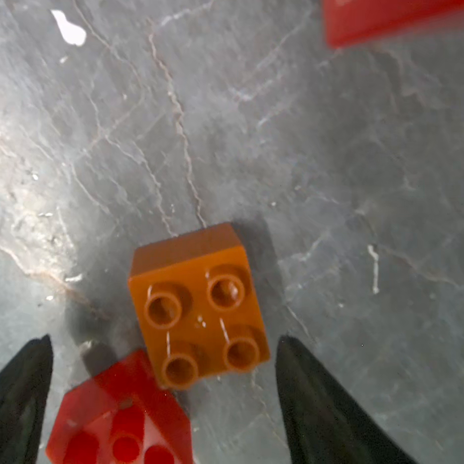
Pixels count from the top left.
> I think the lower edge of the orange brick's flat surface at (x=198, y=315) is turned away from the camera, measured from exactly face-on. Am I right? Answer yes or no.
Yes
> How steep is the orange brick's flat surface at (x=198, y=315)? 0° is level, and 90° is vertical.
3°
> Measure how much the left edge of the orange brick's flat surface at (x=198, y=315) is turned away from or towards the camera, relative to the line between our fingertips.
2° towards the camera
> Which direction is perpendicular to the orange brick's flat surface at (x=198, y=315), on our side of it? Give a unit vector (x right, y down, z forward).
x=0.21, y=0.28, z=-0.94
